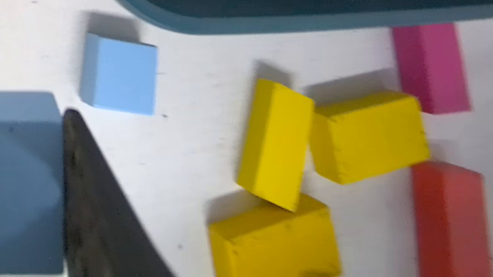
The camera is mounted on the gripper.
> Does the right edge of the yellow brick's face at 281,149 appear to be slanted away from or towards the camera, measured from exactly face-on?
Away.
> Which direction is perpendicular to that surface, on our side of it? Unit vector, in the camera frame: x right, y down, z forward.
(0.63, 0.21, -0.75)
